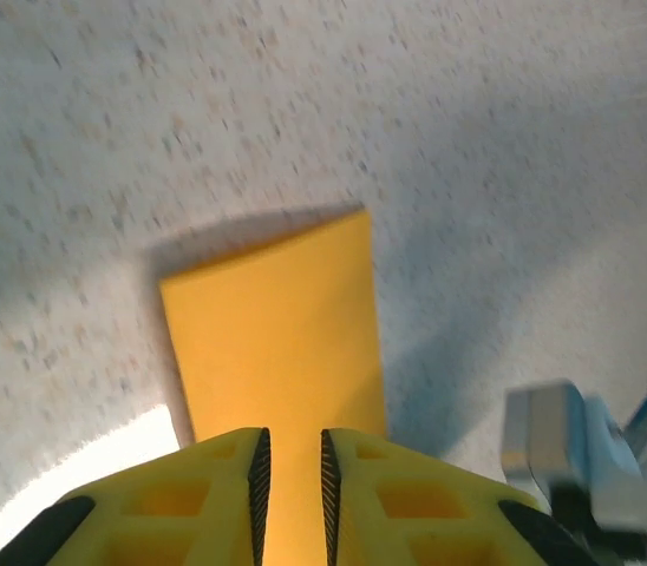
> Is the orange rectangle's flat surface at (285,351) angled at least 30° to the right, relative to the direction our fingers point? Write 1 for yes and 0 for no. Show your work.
Normal (right, down, forward): [0.70, 0.15, -0.69]
Fingers: [-0.05, -0.46, 0.89]
Result: 1
